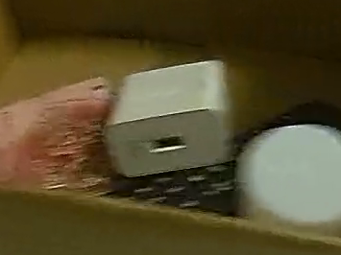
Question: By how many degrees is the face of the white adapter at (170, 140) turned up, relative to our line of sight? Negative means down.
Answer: -19

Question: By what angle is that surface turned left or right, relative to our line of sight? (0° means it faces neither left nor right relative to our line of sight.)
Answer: left by 5 degrees

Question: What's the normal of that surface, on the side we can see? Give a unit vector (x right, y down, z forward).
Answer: [-0.09, 0.30, -0.95]

